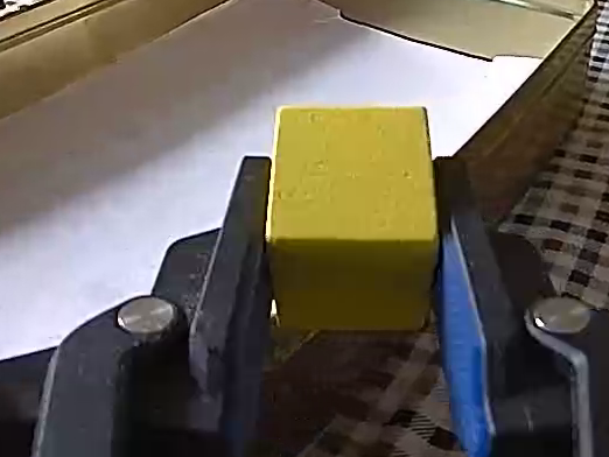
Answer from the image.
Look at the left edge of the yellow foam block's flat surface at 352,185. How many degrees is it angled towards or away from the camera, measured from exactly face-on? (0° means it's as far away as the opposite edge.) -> 0 degrees
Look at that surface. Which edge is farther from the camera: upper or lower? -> Upper
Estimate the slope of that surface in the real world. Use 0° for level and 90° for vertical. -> 19 degrees
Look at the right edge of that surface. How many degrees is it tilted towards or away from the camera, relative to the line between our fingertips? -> 1 degree towards
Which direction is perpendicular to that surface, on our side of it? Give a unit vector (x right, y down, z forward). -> [-0.06, -0.52, -0.85]
